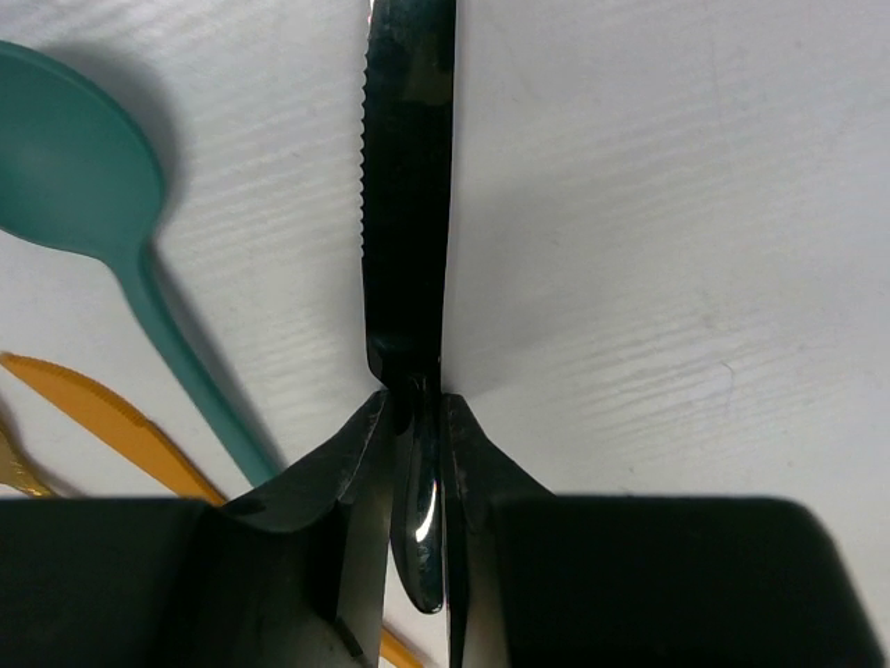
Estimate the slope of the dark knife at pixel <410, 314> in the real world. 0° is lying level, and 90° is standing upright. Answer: 2 degrees
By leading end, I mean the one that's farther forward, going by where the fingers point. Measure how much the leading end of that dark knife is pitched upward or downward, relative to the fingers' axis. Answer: up by 69 degrees
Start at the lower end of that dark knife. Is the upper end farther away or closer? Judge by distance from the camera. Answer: closer
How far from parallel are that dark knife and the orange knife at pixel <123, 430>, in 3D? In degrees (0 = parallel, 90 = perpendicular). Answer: 35 degrees
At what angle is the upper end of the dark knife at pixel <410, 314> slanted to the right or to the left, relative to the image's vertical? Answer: left by 2 degrees
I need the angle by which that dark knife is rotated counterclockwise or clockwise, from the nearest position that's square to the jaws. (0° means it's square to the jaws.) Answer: 0 degrees
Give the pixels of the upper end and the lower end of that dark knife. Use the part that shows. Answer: <400, 0> and <420, 612>
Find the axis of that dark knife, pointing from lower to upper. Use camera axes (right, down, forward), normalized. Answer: [0.00, -0.88, -0.47]
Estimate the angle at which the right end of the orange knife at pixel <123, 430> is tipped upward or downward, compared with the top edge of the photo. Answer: down by 37 degrees
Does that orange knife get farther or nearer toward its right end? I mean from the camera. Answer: farther
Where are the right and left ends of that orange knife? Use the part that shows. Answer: <221, 505> and <10, 346>
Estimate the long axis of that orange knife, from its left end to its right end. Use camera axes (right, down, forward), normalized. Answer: [0.57, 0.70, 0.44]
